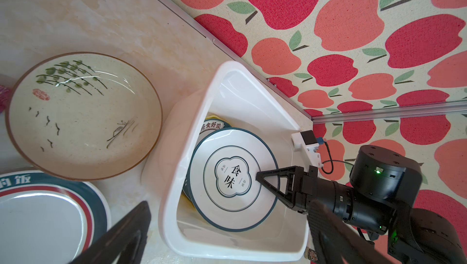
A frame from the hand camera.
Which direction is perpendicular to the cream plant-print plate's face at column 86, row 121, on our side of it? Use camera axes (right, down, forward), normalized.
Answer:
x=0.70, y=-0.03, z=-0.71
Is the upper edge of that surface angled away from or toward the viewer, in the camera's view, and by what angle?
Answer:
Away from the viewer by 4 deg
